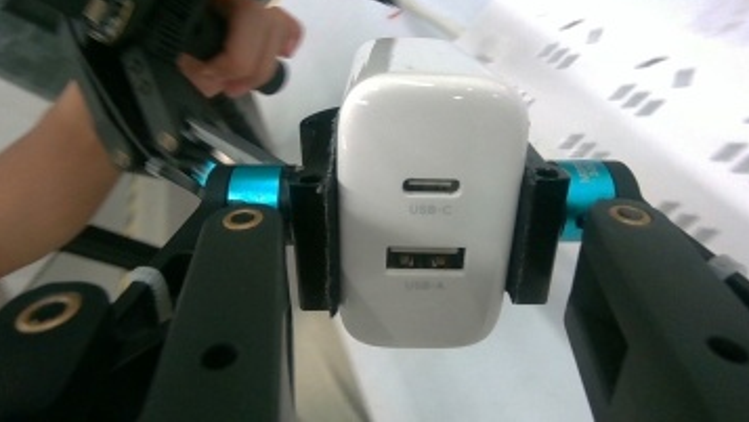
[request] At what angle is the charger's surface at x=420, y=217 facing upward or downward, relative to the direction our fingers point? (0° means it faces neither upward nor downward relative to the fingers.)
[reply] downward by 3°
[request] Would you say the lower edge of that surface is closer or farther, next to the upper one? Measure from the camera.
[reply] farther
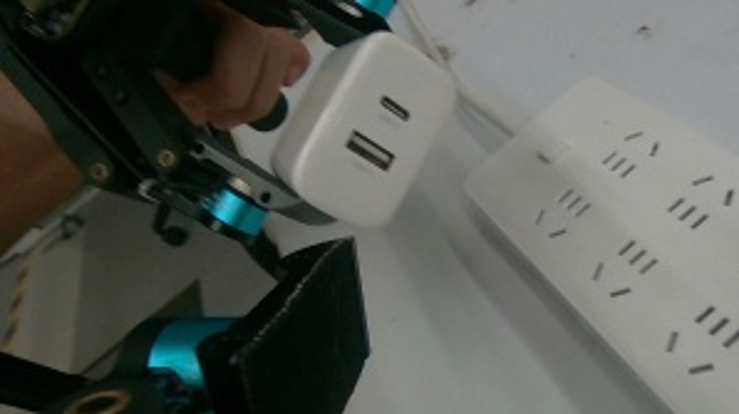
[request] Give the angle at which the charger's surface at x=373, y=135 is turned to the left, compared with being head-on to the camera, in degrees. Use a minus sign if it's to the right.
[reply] -9
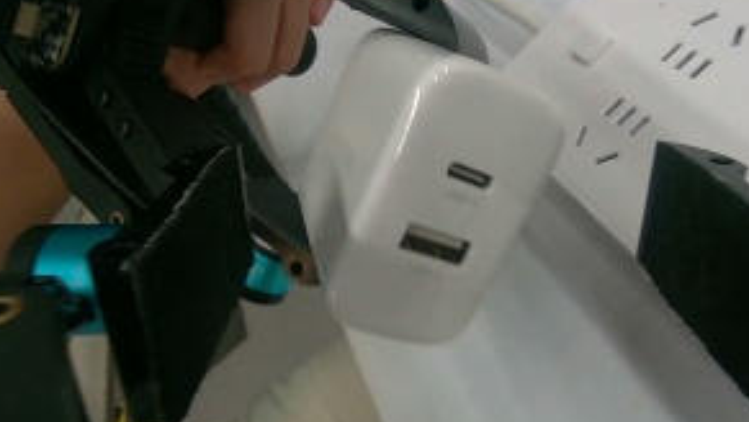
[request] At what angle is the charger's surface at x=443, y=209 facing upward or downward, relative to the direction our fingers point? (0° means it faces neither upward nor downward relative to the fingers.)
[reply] downward by 3°
